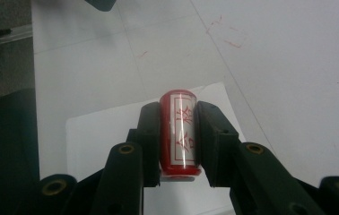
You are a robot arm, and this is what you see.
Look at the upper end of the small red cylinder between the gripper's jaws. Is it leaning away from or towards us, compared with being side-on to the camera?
Away.
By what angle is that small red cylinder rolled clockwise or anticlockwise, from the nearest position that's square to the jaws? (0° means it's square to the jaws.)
Clockwise by 2 degrees.
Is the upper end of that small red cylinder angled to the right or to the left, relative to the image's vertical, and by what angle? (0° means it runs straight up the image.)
0 degrees.
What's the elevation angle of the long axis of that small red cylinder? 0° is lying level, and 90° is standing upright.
1 degree.
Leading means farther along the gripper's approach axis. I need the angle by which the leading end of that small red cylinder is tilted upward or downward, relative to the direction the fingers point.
Up by 49 degrees.
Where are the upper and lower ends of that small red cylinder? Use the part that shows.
<176, 89> and <177, 179>
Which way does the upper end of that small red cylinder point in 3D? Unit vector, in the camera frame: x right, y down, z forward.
[0.01, -0.92, 0.40]
